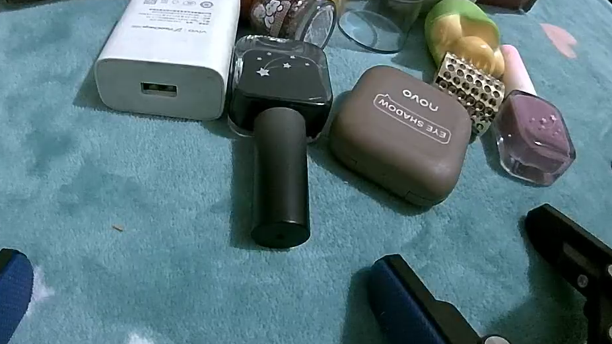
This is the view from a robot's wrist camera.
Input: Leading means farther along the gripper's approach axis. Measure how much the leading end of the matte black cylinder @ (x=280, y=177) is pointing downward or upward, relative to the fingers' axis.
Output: 39° upward.
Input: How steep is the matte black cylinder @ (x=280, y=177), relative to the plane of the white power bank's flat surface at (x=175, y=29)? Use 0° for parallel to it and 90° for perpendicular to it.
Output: 3°.
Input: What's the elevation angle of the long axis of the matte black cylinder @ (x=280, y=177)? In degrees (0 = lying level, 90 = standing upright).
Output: 3°.
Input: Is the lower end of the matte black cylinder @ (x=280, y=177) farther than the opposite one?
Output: No.
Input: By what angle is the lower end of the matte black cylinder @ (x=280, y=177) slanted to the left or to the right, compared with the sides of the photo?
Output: 1° to the right.
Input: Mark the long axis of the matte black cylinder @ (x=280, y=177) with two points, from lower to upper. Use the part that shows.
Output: (x=280, y=248) and (x=278, y=107)
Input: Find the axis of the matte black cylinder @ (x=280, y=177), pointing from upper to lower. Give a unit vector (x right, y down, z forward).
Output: x=0.06, y=0.85, z=-0.53
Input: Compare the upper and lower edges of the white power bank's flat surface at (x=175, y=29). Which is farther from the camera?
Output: The upper edge.
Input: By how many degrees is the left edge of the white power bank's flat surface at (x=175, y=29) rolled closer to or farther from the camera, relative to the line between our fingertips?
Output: 1° farther from the camera.
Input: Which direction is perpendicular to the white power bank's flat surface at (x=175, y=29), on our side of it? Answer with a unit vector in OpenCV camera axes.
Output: x=0.21, y=-0.57, z=-0.79
